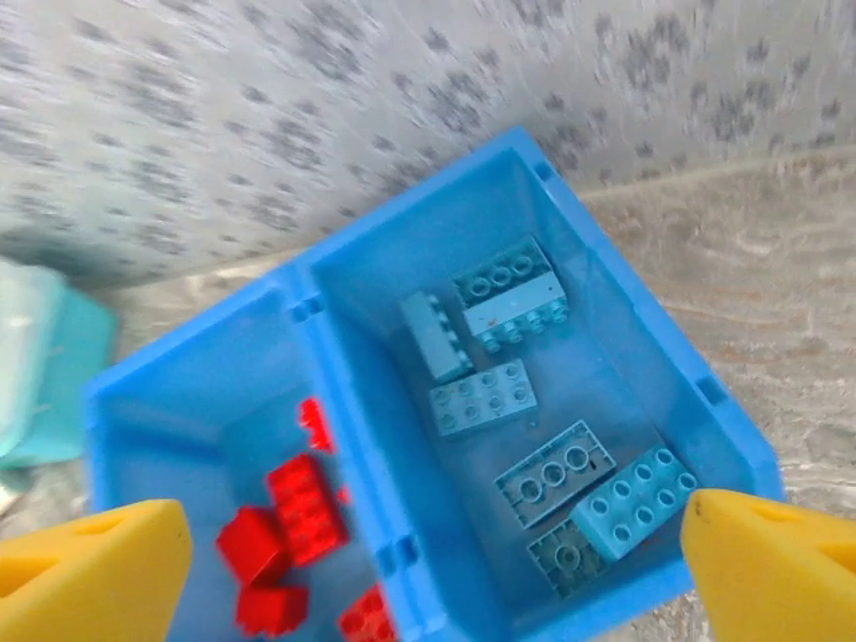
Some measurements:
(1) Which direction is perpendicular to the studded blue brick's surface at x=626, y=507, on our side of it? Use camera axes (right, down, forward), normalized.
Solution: (0.02, -0.56, -0.83)
